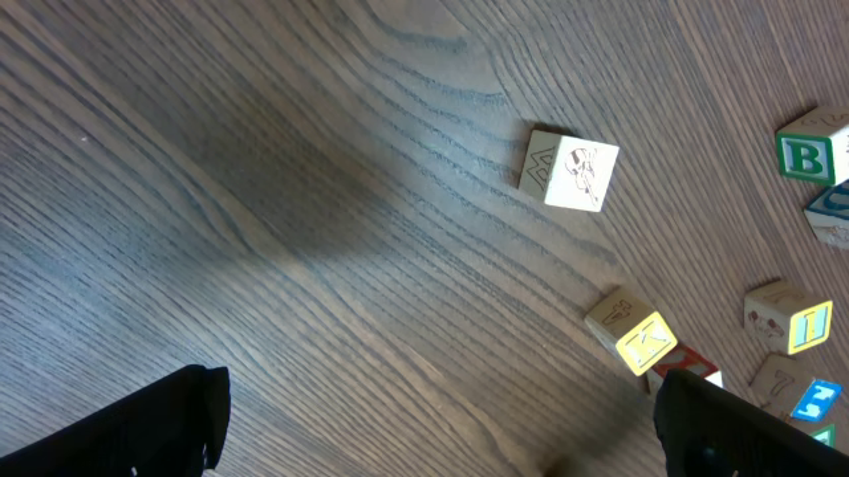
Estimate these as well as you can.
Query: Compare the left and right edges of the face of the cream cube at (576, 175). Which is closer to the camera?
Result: Left
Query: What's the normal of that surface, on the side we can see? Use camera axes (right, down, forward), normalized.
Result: x=0.21, y=0.28, z=-0.94
